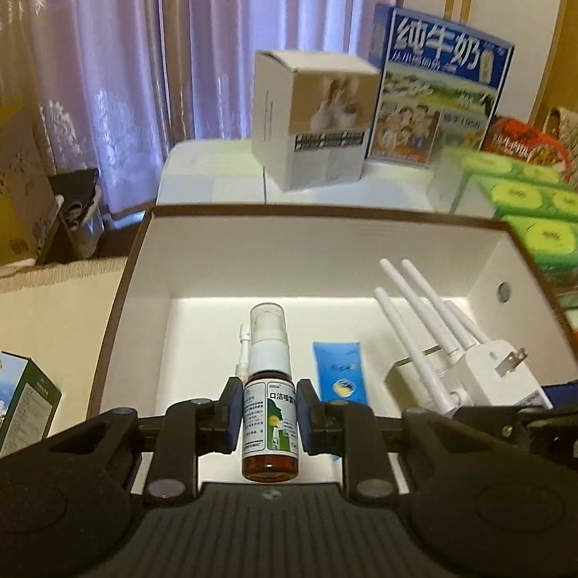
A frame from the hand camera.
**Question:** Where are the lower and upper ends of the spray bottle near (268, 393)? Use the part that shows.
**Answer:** (270, 482) and (266, 302)

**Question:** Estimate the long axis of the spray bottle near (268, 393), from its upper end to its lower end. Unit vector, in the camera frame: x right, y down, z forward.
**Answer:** (0.06, 0.56, -0.82)

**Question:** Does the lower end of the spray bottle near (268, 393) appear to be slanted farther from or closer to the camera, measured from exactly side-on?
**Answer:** closer

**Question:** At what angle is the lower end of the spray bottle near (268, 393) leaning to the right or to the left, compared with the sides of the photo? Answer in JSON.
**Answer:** {"direction": "right", "degrees": 1}

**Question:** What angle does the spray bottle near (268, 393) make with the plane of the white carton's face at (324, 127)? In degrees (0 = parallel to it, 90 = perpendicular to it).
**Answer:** 65°

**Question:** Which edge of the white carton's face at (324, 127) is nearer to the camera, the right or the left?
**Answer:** left

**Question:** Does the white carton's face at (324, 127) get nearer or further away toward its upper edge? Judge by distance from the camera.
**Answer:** nearer

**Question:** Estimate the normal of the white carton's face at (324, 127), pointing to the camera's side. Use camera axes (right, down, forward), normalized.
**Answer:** (0.39, 0.72, -0.58)

